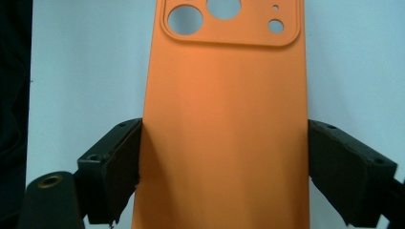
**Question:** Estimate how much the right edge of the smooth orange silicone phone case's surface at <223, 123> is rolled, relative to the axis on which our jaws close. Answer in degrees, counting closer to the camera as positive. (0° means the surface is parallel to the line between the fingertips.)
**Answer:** 1

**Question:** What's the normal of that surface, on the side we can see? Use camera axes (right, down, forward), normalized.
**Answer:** x=-0.01, y=-0.16, z=-0.99

